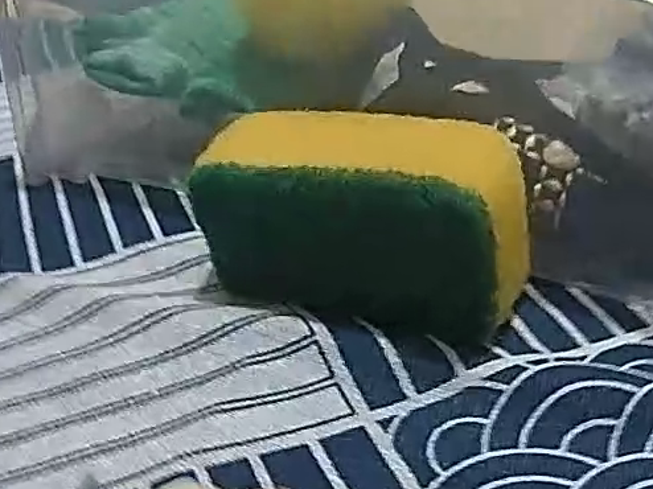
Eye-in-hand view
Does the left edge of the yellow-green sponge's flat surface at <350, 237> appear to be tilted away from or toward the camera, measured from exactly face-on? Away.
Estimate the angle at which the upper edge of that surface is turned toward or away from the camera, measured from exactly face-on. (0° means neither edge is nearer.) 34 deg toward.
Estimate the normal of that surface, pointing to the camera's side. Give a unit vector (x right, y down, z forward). [-0.38, 0.53, -0.76]
